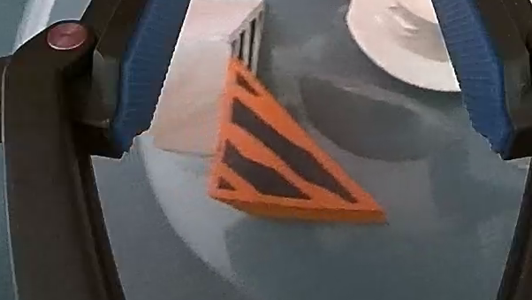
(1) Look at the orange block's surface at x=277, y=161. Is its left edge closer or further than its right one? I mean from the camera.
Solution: further
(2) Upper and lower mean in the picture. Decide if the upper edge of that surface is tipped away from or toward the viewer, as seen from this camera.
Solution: away
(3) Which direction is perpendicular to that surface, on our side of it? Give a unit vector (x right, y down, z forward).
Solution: (-0.21, -0.25, -0.95)
